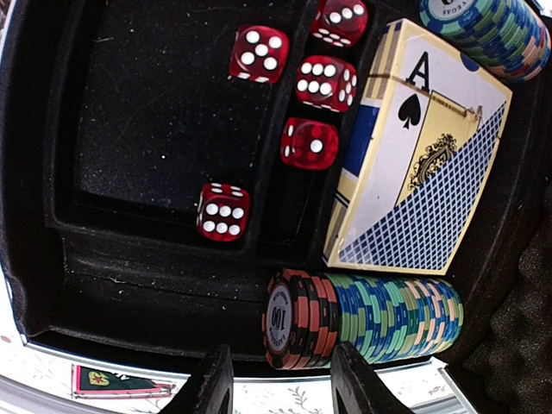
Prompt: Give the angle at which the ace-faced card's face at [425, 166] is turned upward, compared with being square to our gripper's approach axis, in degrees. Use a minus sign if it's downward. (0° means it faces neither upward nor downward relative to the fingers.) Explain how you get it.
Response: Normal (right, down, forward): [0.18, 0.38, -0.91]
Fingers: [0.00, -0.43, 0.90]
Result: 3

